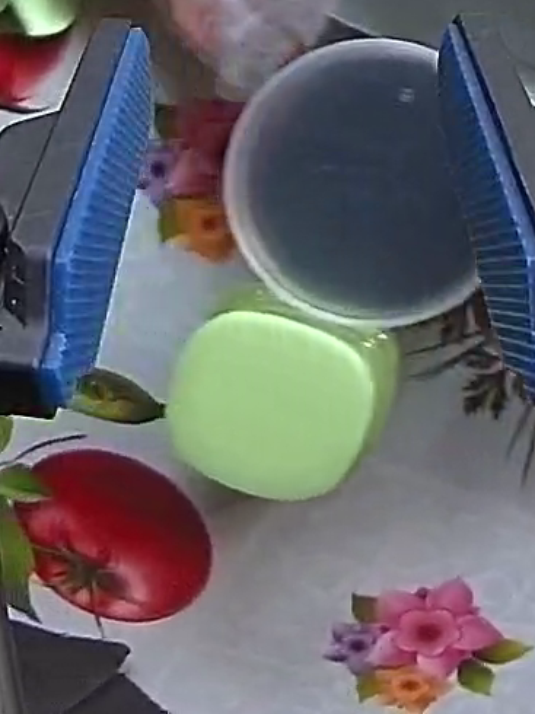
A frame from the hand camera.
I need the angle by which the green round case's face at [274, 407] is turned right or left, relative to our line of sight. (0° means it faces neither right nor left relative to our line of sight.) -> 12 deg left
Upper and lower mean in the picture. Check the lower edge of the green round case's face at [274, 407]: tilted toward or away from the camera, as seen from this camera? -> away
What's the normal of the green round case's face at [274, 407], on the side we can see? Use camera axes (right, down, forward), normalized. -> [-0.20, 0.19, -0.96]
